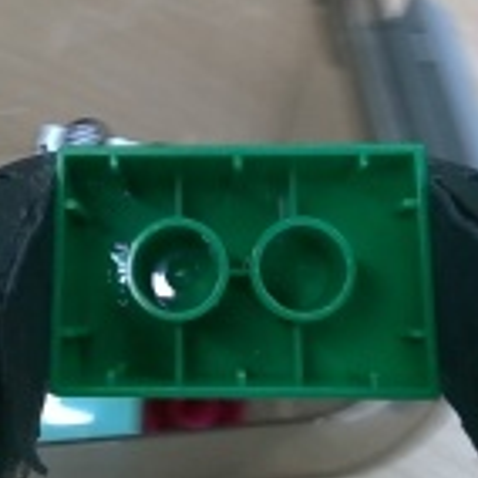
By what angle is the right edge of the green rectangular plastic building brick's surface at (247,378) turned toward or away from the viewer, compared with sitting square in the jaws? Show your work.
Normal (right, down, forward): (0.00, -0.10, -1.00)
Line between the fingertips: (1.00, 0.00, 0.10)
Result: Toward by 5 degrees
